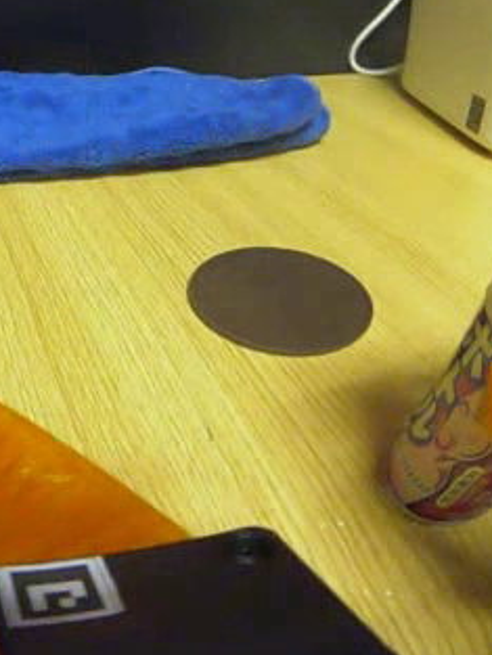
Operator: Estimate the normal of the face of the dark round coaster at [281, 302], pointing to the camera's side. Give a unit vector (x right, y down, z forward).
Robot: (0.21, -0.74, -0.64)
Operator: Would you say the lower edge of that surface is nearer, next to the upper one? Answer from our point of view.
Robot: yep
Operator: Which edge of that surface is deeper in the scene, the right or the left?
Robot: right
